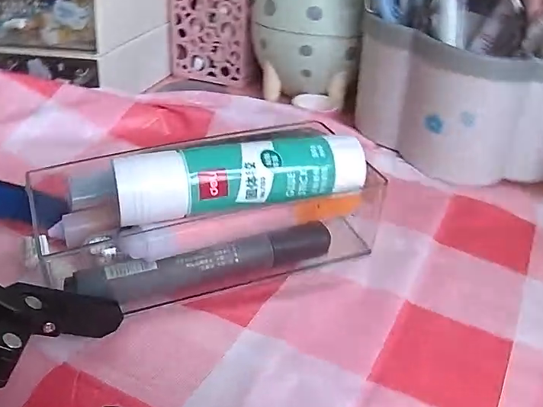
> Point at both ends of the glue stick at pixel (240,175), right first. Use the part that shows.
(365,160) and (115,194)
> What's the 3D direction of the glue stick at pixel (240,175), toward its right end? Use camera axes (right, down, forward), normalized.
[0.95, -0.14, 0.29]
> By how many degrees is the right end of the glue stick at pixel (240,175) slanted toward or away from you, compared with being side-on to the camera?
15 deg away
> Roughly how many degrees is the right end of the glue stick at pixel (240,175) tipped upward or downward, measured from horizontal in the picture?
8 deg up
